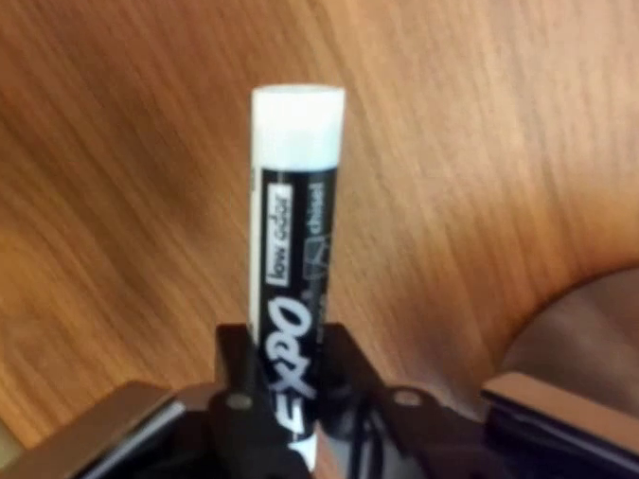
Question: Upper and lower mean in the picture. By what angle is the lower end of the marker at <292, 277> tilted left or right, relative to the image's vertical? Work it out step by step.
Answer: Ends: lower <289, 467>; upper <295, 85>
Result: Left by 1 deg.

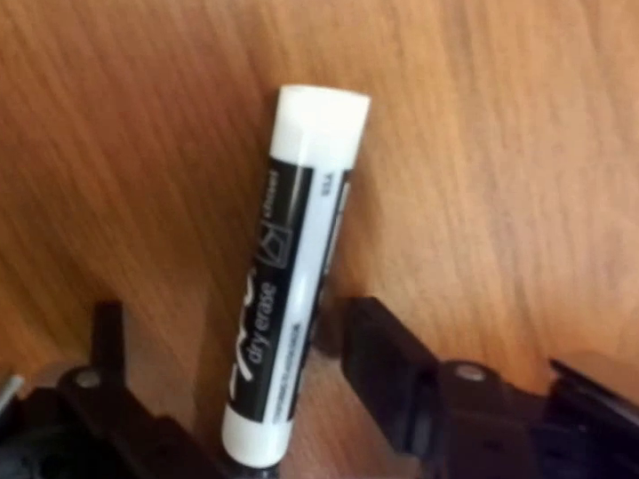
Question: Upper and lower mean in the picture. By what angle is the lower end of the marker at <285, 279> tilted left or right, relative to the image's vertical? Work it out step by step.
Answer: Ends: lower <246, 467>; upper <325, 87>
Result: Left by 12 deg.

